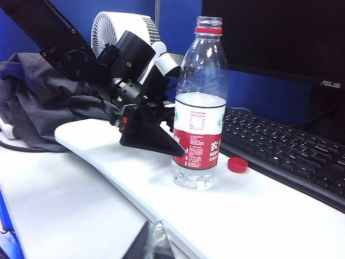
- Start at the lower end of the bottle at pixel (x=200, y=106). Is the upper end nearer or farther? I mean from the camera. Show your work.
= Ends: upper (x=206, y=16); lower (x=195, y=189)
Axis, lower to upper (right, down, forward): [0.03, -0.95, -0.32]
Result: nearer
